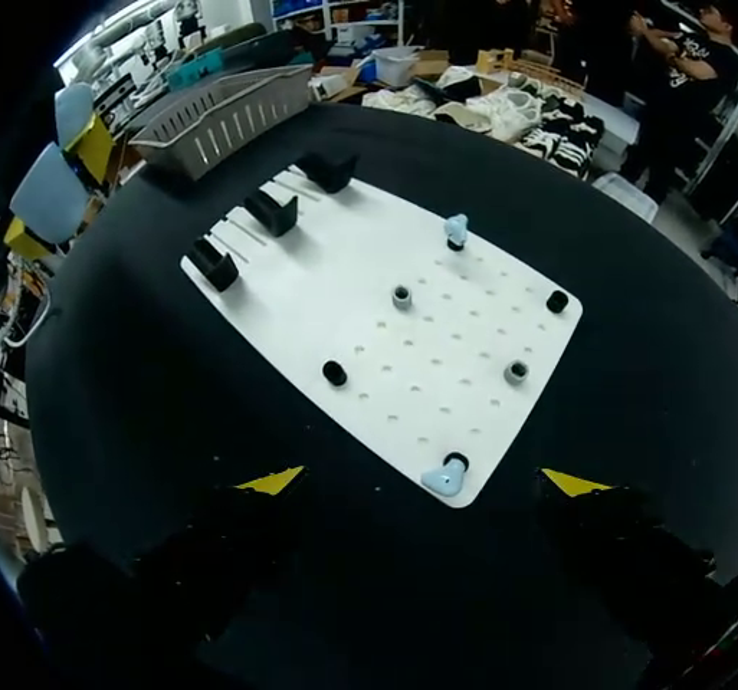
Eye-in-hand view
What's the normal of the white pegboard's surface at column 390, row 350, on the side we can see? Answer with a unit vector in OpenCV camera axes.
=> (-0.14, -0.39, -0.91)
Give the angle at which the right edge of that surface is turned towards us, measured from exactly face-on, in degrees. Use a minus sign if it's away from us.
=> 5
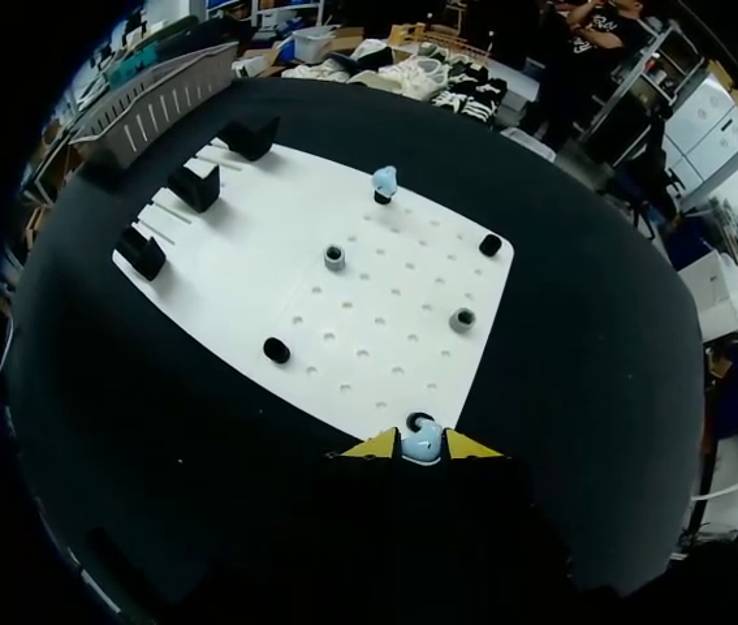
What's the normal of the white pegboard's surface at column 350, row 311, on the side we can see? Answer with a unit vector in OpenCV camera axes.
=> (0.05, -0.35, -0.94)
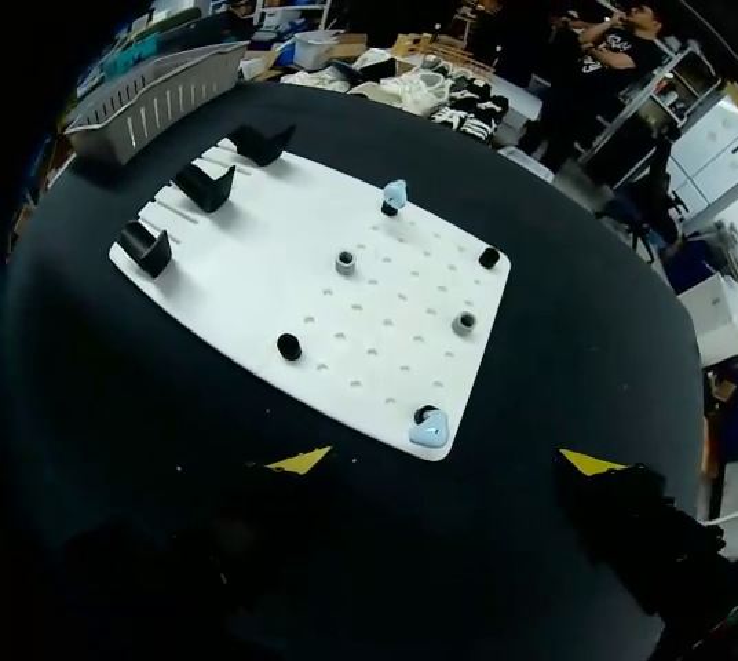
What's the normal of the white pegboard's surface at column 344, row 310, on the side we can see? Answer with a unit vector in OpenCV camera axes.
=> (0.11, -0.37, -0.92)
